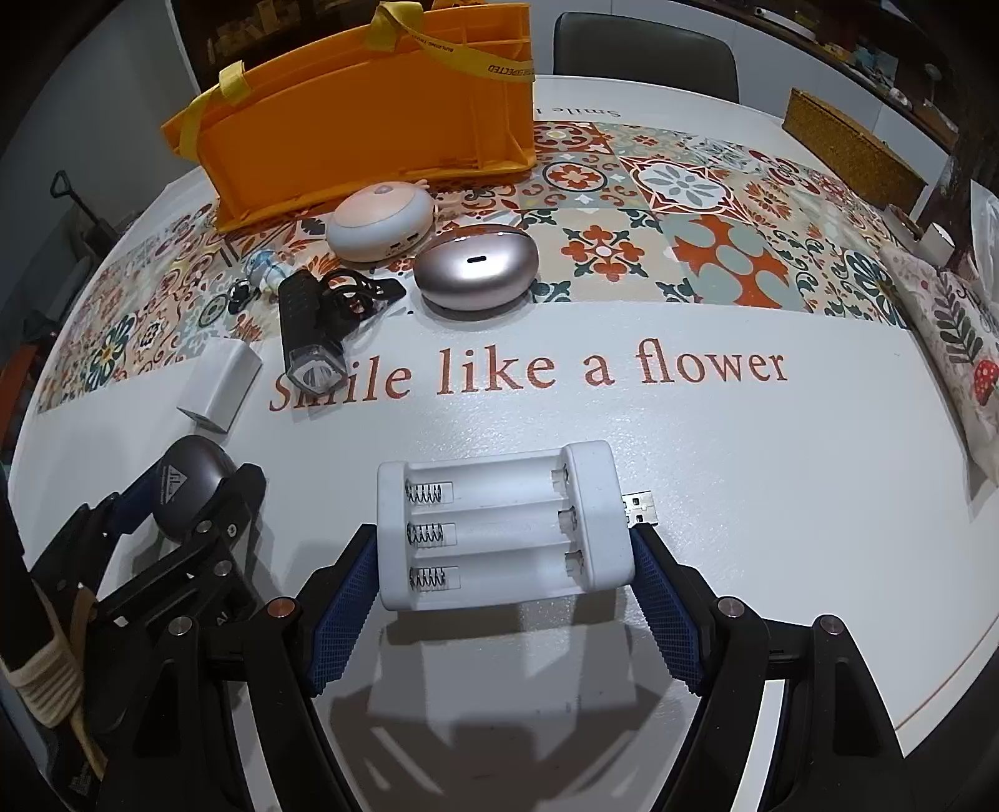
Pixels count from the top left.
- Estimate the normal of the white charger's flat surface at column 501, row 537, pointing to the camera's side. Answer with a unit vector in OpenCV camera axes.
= x=-0.02, y=-0.54, z=-0.84
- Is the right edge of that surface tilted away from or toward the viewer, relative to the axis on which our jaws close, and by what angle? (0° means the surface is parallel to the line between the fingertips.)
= toward the viewer by 1°
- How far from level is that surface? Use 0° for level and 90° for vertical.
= 5°
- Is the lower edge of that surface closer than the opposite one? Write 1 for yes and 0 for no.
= 1
